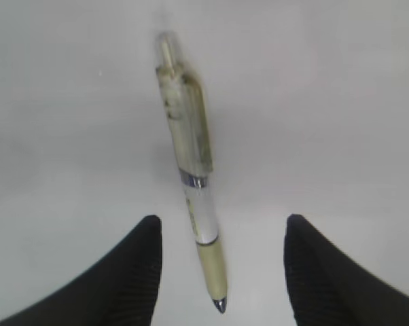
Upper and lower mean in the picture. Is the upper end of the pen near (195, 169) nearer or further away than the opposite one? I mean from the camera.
Nearer.
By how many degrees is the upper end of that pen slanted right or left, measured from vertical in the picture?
10° left.
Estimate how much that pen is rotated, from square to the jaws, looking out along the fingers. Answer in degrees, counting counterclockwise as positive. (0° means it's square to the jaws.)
8
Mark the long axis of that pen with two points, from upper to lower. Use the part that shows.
(170, 31) and (221, 313)
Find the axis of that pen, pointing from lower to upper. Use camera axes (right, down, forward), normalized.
[-0.14, -0.87, -0.46]
